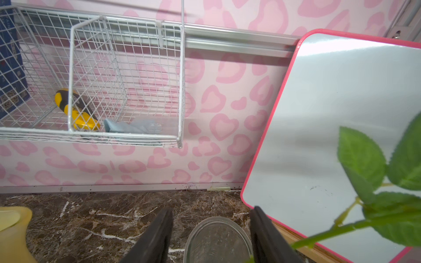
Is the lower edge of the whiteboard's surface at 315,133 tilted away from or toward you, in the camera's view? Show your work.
Normal (right, down, forward): [-0.42, 0.26, -0.87]
Result: away
